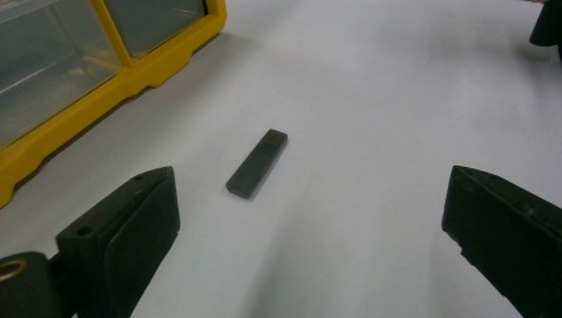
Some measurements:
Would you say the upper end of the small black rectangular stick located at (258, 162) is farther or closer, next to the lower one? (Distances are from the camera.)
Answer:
farther
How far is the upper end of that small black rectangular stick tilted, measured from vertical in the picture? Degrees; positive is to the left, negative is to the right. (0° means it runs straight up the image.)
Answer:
-37
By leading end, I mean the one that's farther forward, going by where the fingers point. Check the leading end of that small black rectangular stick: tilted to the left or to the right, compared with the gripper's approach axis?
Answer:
to the right
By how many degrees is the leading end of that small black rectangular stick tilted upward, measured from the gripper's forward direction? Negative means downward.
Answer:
30
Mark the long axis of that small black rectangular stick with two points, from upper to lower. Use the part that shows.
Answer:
(281, 132) and (234, 194)
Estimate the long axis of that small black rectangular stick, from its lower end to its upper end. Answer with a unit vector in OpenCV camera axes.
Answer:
(0.46, -0.66, 0.60)
